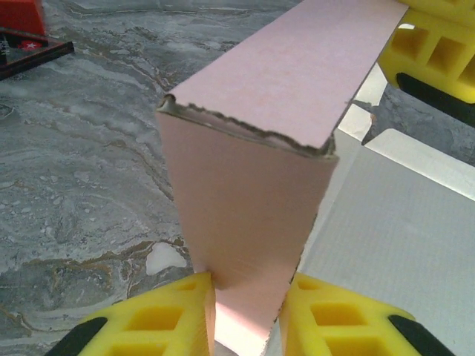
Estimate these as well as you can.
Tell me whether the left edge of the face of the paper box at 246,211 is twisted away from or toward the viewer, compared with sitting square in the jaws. away
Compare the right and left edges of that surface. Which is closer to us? right
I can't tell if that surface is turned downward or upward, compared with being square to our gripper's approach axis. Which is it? down
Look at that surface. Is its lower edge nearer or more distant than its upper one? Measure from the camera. more distant
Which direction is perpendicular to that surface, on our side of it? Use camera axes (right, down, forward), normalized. [-0.41, 0.66, -0.63]
